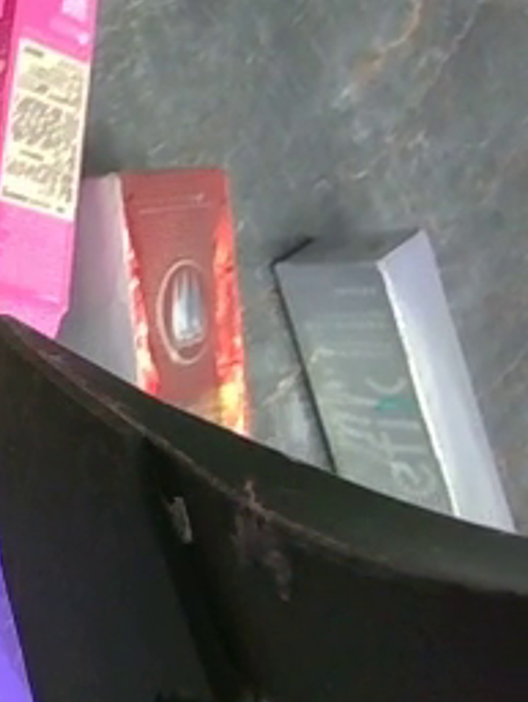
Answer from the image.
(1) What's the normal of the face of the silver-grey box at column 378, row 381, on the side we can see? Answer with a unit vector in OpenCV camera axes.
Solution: (-0.50, 0.42, -0.76)
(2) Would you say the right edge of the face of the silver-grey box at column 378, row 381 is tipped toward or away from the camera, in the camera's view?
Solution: toward
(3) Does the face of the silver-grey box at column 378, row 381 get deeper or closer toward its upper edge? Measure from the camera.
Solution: closer
